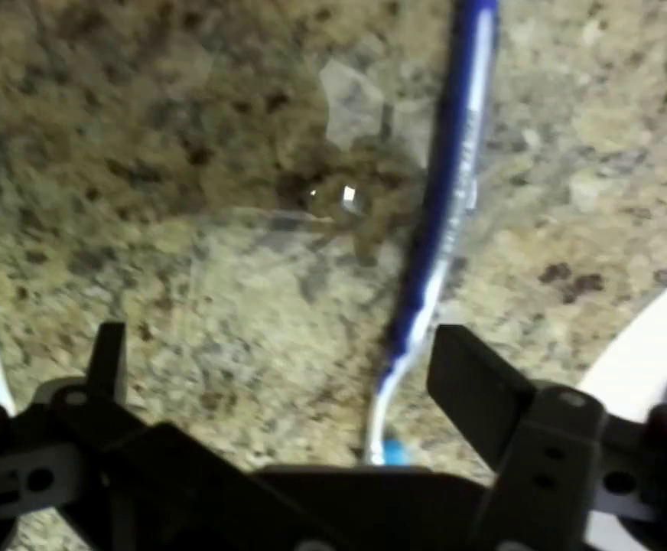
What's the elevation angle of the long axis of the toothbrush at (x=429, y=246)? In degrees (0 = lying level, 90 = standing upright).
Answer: 0 degrees.
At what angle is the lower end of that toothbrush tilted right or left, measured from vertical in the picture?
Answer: 16 degrees left.
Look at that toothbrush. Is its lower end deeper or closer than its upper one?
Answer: Deeper.
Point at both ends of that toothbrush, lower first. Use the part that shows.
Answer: (x=367, y=464) and (x=499, y=0)
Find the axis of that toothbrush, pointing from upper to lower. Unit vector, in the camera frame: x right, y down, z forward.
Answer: [-0.17, 0.89, 0.42]
